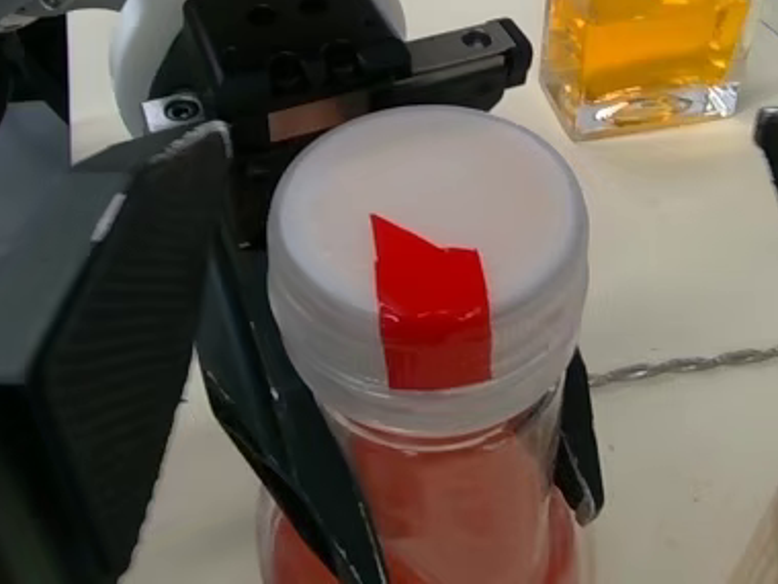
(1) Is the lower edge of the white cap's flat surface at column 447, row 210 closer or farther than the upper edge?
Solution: Closer
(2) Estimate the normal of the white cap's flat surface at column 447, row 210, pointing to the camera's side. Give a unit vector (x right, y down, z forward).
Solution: x=-0.03, y=-0.68, z=-0.73
